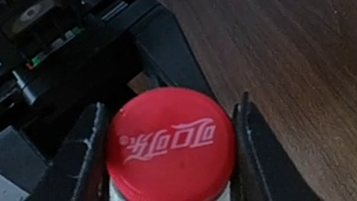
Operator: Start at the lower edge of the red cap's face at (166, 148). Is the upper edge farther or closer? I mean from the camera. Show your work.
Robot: Normal (right, down, forward): (-0.04, -0.31, -0.95)
Result: farther
